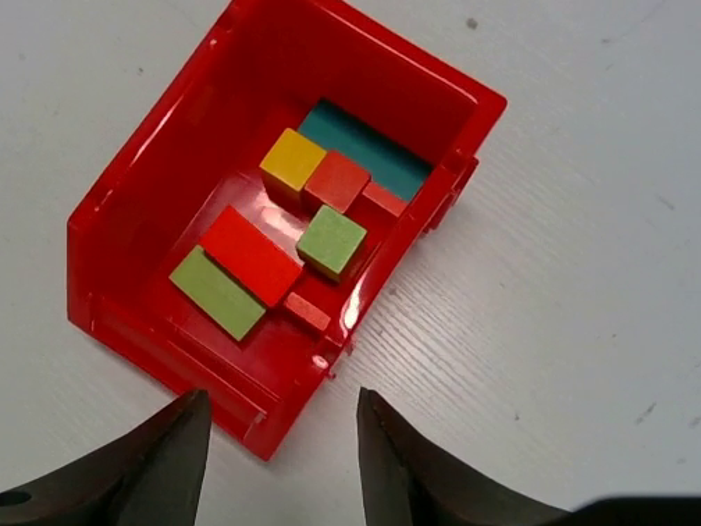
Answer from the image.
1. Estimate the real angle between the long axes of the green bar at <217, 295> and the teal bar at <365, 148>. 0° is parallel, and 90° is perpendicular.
6°
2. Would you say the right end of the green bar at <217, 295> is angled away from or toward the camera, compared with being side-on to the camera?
toward
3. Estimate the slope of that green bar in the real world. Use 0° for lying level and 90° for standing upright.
2°
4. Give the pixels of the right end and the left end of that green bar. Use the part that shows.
<254, 327> and <179, 262>
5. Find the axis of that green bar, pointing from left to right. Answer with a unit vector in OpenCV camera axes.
(0.76, 0.64, -0.09)
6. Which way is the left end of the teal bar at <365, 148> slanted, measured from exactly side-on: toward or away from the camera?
away
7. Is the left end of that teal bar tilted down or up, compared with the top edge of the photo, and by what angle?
33° up
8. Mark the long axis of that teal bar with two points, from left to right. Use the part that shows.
<308, 111> and <422, 185>
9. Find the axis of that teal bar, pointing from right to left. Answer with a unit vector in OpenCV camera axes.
(-0.82, -0.56, 0.10)
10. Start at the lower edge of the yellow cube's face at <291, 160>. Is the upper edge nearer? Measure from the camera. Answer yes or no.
no
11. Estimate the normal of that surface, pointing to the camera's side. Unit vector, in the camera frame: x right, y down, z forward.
(0.02, -0.25, -0.97)
